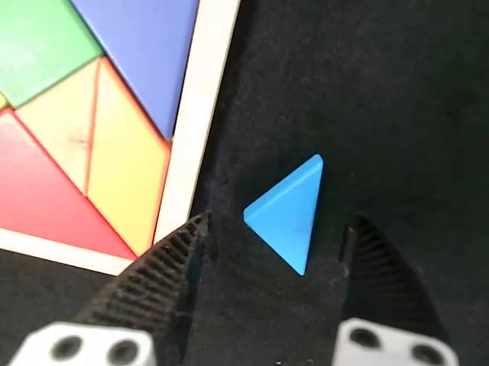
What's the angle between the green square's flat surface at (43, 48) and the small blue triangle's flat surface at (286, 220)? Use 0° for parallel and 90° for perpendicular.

2 degrees

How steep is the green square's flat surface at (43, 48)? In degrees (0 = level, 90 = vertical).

3 degrees

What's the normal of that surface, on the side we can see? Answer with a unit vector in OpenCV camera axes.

(-0.03, 0.40, -0.92)

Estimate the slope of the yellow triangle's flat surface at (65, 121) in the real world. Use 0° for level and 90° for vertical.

2 degrees

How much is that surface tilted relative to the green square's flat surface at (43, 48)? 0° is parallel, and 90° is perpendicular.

0 degrees

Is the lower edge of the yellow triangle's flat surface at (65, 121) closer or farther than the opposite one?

Farther

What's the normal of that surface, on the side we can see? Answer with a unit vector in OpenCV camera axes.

(-0.03, 0.41, -0.91)

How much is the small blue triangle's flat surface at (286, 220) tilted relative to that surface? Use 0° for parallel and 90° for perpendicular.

2 degrees

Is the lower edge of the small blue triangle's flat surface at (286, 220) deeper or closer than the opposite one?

Deeper

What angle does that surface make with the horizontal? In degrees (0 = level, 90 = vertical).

2 degrees

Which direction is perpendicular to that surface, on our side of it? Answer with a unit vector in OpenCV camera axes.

(0.00, 0.40, -0.92)

